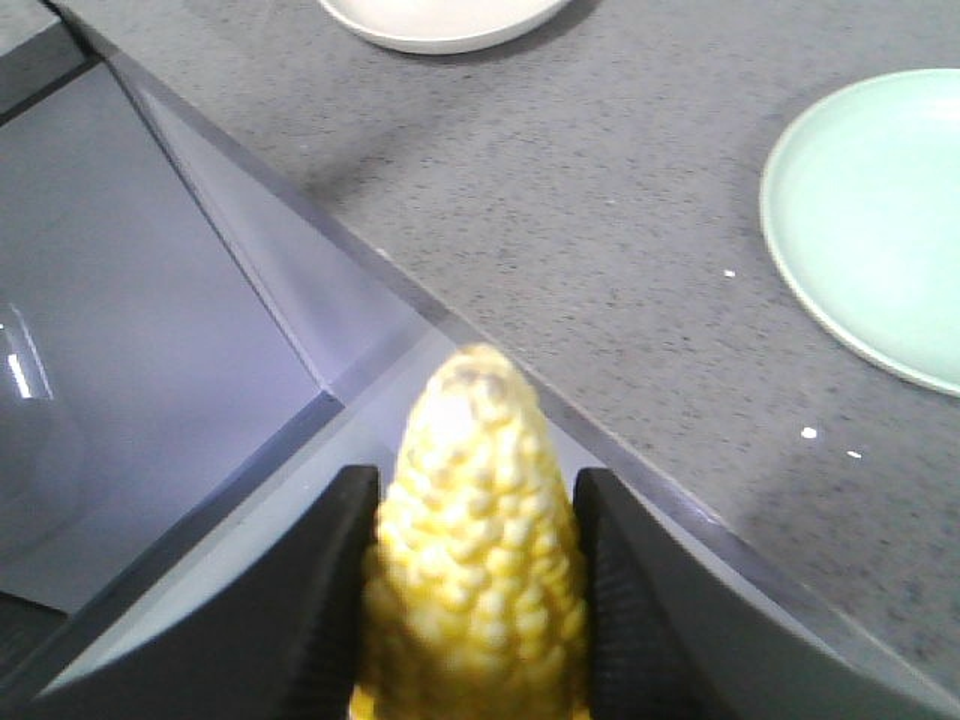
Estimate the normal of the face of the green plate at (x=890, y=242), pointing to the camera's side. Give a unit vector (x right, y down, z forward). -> [-0.06, -0.46, -0.89]
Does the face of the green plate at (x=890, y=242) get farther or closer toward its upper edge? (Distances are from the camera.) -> farther
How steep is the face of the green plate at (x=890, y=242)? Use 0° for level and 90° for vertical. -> 3 degrees
